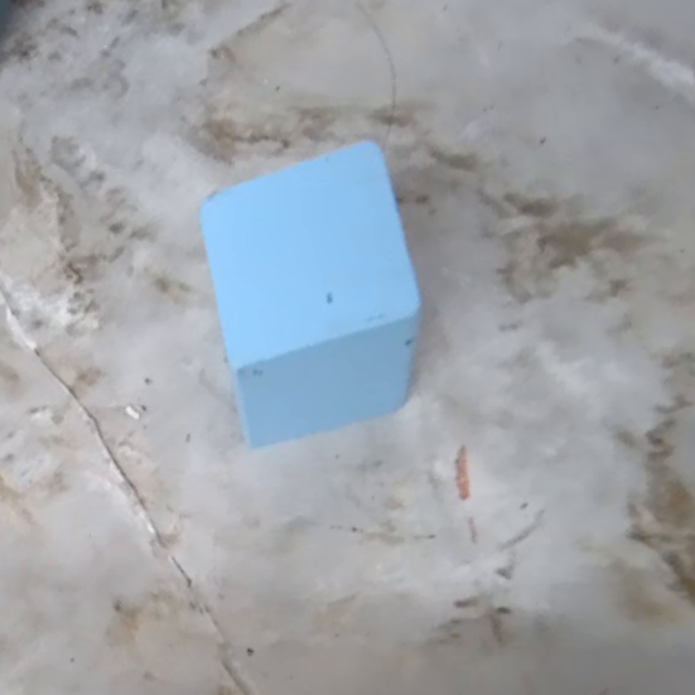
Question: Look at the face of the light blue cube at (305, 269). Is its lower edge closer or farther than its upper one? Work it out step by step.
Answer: Normal (right, down, forward): [0.00, -0.44, -0.90]
Result: closer

